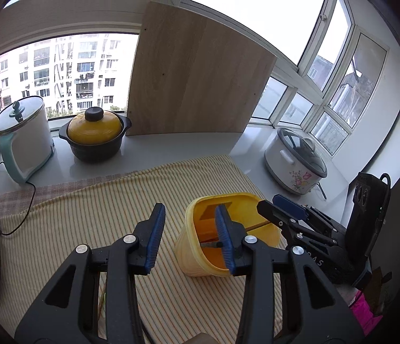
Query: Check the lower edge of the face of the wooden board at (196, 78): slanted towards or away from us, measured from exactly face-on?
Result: Away.
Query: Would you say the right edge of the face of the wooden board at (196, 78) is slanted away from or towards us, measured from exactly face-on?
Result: Away.
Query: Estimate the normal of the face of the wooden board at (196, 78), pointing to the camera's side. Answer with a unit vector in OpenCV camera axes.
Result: x=0.49, y=0.69, z=-0.53
